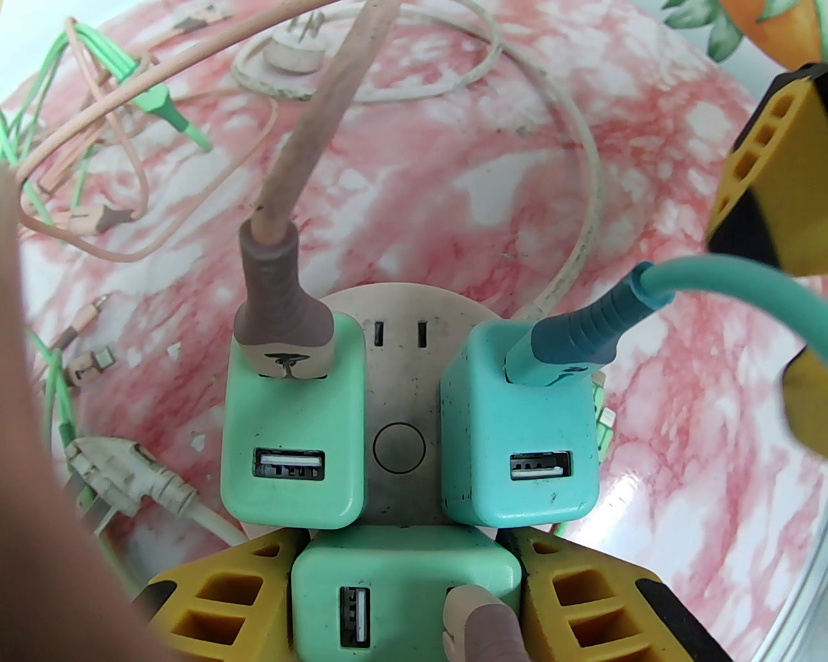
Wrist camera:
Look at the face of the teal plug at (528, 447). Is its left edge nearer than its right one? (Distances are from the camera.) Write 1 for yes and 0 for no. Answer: 1
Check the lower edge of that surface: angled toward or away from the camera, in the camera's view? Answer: Toward the camera.
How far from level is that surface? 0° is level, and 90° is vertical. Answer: 3°.
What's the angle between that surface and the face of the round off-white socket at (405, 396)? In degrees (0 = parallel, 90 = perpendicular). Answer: 3°.
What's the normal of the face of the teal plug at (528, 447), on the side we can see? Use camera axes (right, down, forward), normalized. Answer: (0.08, -0.40, -0.91)
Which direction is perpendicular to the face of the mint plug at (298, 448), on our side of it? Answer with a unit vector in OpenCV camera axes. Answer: (0.10, -0.36, -0.93)
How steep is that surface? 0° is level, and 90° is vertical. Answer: 0°.
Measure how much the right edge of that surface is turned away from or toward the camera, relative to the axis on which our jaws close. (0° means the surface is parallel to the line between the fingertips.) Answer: Away from the camera by 1°.
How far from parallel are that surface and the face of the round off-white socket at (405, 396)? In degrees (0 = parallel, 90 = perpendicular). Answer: 4°.
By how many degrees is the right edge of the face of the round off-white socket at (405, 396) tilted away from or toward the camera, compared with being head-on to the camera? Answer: Away from the camera by 1°.
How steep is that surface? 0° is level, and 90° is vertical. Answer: 4°.
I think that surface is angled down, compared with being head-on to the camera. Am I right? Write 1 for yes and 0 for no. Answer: 0
